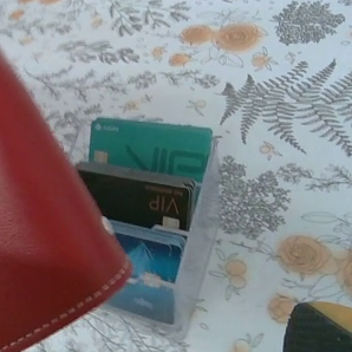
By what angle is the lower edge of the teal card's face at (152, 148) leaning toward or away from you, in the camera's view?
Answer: Away by 3°.
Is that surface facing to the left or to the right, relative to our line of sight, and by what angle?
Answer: Left by 20°.
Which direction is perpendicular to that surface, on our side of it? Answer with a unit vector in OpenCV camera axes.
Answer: x=-0.30, y=0.11, z=-0.95
